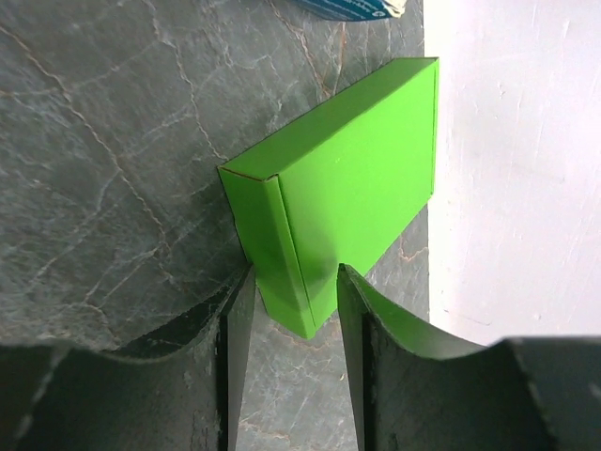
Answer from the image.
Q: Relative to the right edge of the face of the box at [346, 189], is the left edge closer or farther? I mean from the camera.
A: closer
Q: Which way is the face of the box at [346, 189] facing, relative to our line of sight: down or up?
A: down
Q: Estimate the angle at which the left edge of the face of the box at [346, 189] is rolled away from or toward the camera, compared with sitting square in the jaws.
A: toward by 48 degrees
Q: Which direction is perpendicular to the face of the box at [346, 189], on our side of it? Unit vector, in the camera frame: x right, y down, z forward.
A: (0.76, 0.28, -0.59)
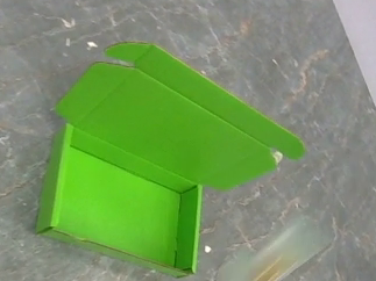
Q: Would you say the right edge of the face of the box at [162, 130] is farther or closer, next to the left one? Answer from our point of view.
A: closer
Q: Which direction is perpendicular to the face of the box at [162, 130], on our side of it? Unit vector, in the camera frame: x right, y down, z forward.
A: (-0.08, 0.83, -0.56)
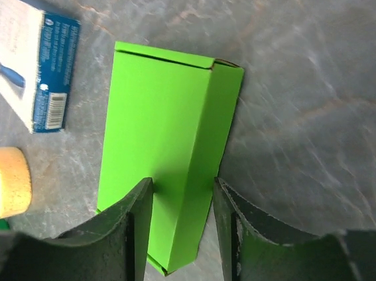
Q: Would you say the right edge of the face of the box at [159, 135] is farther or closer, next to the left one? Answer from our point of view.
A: closer
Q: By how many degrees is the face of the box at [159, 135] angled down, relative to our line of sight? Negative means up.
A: 4
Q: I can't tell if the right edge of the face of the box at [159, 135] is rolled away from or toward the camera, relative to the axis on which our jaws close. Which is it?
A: toward
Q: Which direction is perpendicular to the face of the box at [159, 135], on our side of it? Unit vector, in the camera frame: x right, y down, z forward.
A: (-0.65, 0.06, -0.76)
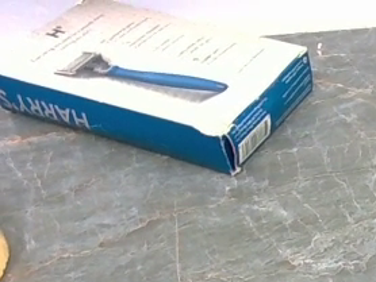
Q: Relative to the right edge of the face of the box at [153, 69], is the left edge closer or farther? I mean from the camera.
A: farther
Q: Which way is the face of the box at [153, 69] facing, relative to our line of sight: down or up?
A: up
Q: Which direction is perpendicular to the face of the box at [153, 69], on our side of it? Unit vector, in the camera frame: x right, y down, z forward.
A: (-0.28, -0.77, -0.57)
